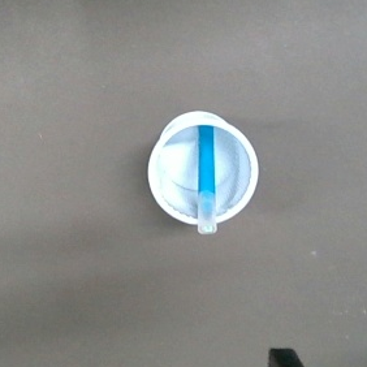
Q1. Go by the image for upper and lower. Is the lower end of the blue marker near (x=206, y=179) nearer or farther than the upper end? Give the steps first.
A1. Ends: lower (x=206, y=233); upper (x=206, y=125)
Axis, upper to lower (right, down, forward): x=-0.02, y=0.84, z=-0.54
Result: nearer

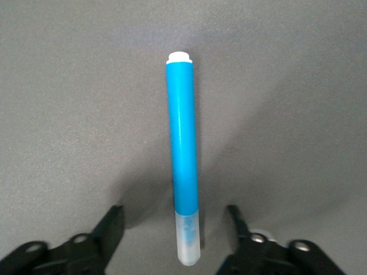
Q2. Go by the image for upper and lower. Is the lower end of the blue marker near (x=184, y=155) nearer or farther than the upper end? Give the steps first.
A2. Ends: lower (x=189, y=265); upper (x=179, y=51)
Axis, upper to lower (right, down, forward): x=0.05, y=0.98, z=0.19
Result: farther

